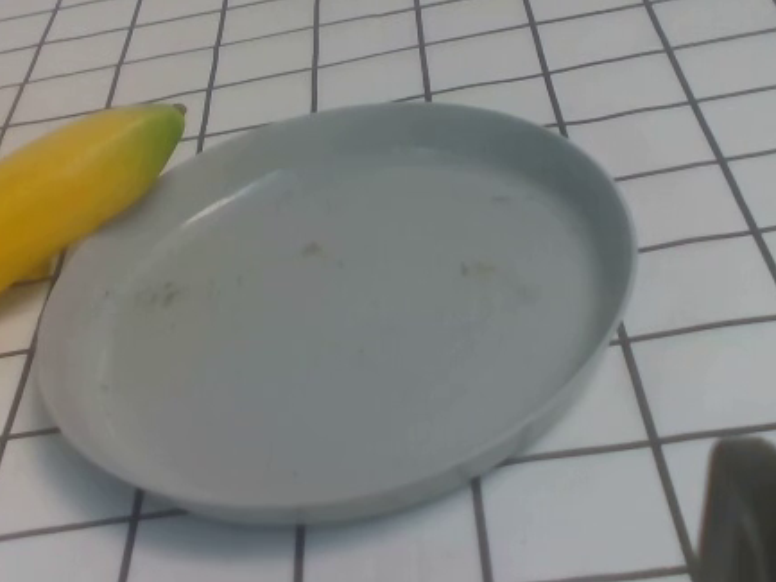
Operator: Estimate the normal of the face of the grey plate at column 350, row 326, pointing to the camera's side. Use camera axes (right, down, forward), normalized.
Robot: [-0.18, -0.75, -0.64]
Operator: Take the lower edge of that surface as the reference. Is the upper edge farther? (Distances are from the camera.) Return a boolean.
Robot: True
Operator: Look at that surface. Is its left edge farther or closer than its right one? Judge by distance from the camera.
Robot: Farther
